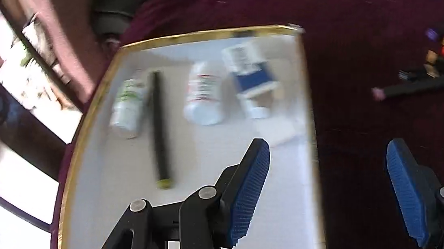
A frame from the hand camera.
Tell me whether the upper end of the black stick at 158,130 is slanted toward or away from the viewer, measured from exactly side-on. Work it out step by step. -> Ends: upper 156,71; lower 167,188
Axis, lower to upper (right, down, forward): x=-0.22, y=-0.79, z=0.58
Result: away
